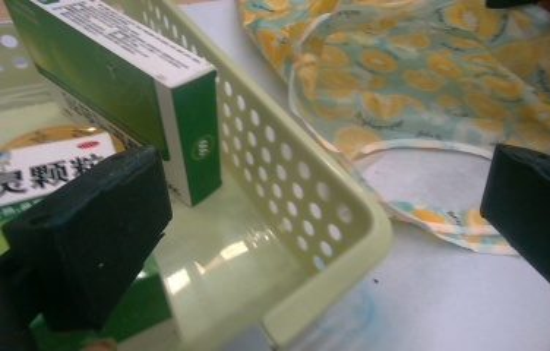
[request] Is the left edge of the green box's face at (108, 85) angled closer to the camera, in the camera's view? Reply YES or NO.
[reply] NO
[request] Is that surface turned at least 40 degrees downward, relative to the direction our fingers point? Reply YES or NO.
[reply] NO
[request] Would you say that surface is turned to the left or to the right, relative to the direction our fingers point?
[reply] Left
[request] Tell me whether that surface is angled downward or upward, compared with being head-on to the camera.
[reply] Down
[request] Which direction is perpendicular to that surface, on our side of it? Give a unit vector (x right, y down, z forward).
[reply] (-0.60, 0.54, -0.59)
